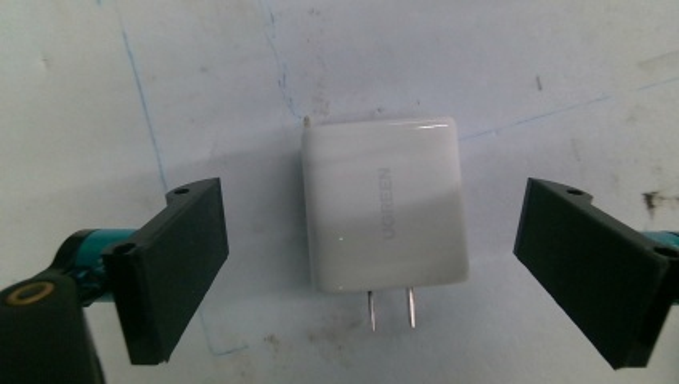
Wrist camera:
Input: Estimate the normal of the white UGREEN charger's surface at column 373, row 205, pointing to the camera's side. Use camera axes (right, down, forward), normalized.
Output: [-0.03, -0.04, -1.00]
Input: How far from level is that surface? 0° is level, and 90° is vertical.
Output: 1°
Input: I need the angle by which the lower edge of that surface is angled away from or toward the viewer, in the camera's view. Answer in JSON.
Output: {"direction": "none", "degrees": 0}
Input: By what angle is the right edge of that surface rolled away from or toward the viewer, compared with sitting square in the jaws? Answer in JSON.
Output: {"direction": "toward", "degrees": 2}
